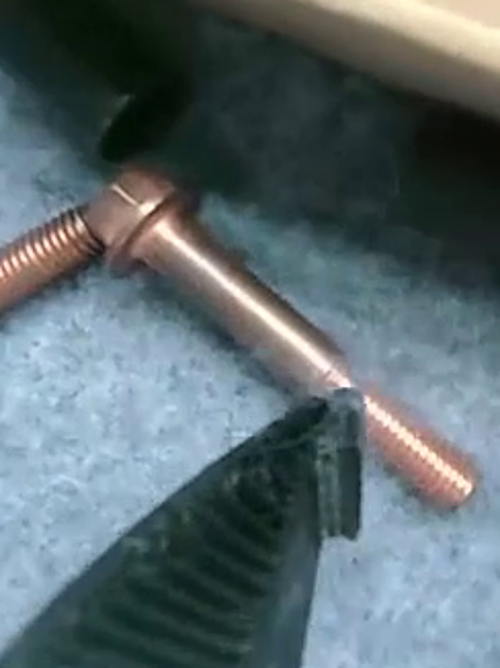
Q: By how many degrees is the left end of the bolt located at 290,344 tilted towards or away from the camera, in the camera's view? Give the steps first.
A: Ends: left 103,190; right 471,494
Axis, right to left (right, down, forward): (-0.76, -0.64, 0.06)
Result: 1° away
